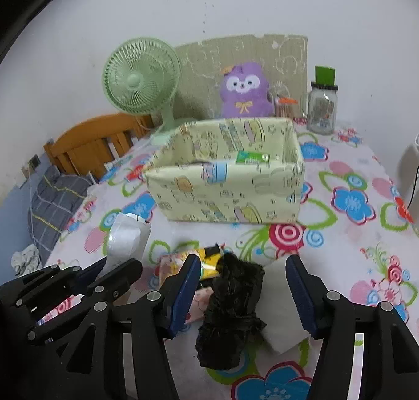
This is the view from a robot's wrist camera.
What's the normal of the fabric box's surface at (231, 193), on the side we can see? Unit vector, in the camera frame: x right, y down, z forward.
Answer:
[-0.20, 0.71, -0.68]
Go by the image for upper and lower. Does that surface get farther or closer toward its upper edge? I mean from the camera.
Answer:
Closer
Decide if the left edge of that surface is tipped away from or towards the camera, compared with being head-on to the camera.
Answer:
Away
